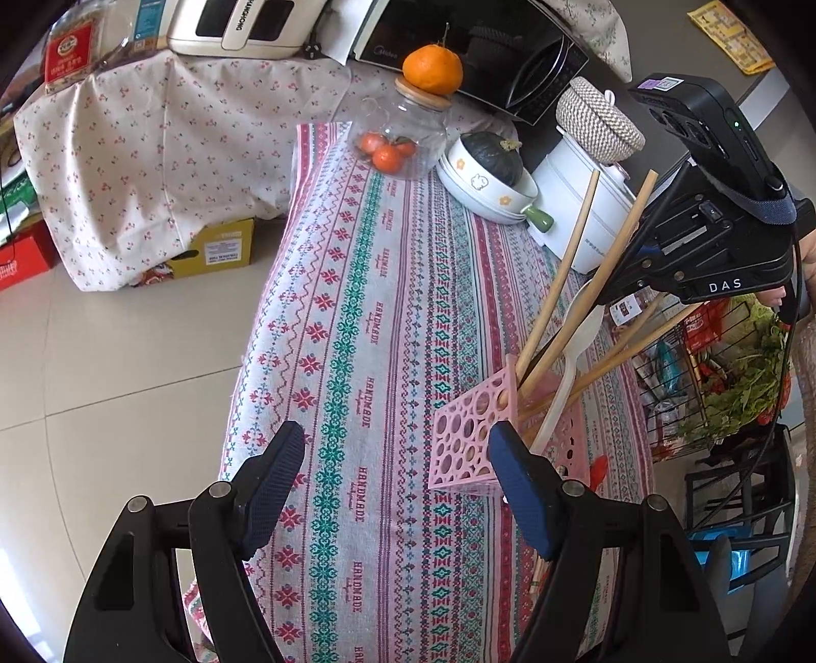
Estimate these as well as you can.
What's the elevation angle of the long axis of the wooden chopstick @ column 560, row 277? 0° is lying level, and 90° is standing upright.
57°

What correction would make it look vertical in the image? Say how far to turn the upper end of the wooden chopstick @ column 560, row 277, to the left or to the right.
turn it left by 22°

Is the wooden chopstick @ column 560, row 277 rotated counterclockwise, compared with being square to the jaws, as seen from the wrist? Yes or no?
no

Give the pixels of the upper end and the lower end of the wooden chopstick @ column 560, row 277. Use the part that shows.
column 597, row 170 and column 513, row 381

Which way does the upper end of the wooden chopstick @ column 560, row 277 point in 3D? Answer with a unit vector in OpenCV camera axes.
x=0.26, y=-0.87, z=-0.42

